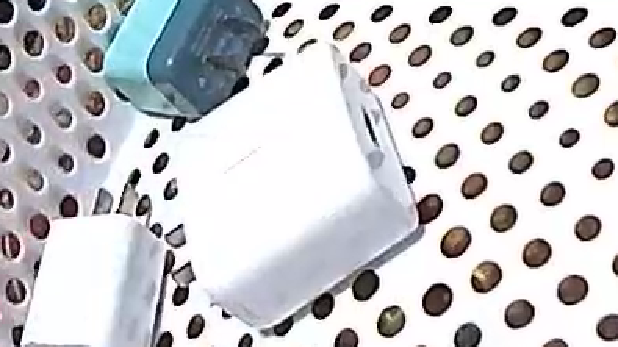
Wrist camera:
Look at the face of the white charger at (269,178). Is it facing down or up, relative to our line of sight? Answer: Up
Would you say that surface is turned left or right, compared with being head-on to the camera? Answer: Left
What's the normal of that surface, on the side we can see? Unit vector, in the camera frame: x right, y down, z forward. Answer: [-0.56, -0.48, -0.67]
